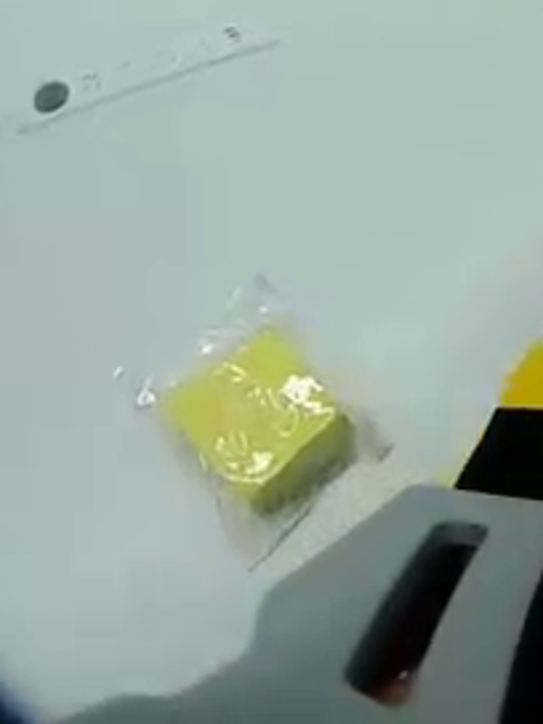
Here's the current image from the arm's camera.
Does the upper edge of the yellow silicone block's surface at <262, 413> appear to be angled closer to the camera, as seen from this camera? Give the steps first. Normal (right, down, forward): [-0.10, -0.41, -0.90]
Result: no
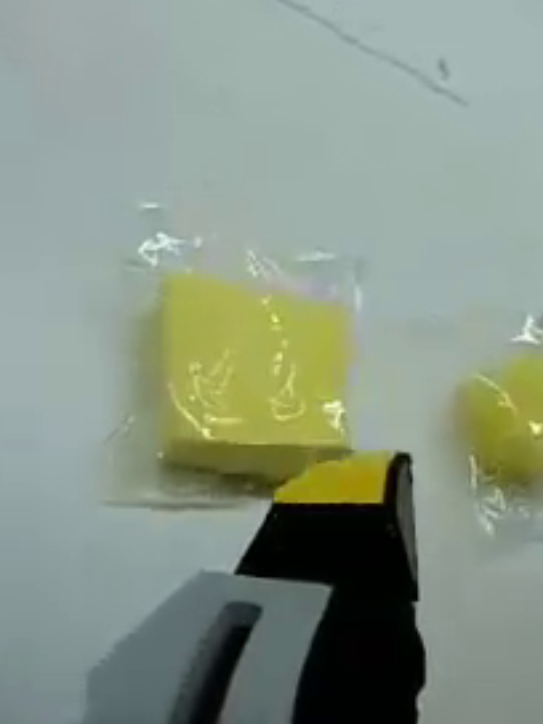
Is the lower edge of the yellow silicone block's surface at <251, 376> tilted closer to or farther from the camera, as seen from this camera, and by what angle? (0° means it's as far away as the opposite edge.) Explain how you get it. Normal (right, down, forward): [0.34, -0.39, -0.86]
Result: 23° closer
